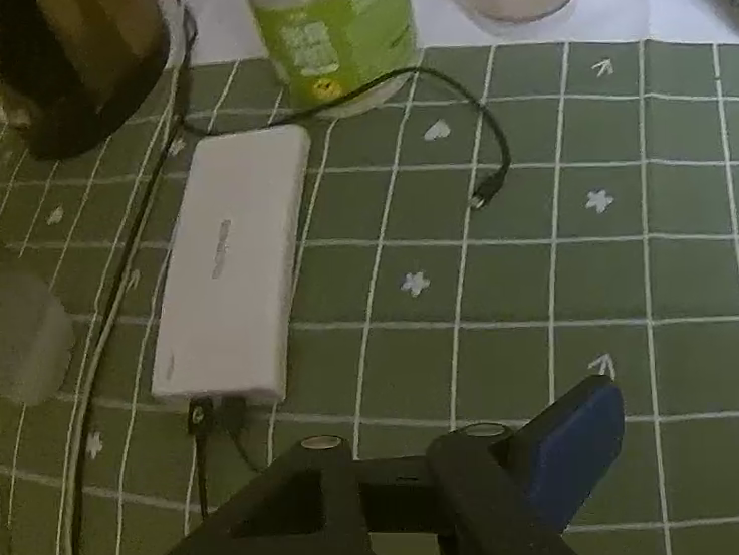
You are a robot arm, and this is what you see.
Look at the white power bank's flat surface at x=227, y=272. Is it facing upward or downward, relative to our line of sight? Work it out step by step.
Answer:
Normal (right, down, forward): [-0.28, -0.49, -0.83]
Result: Up
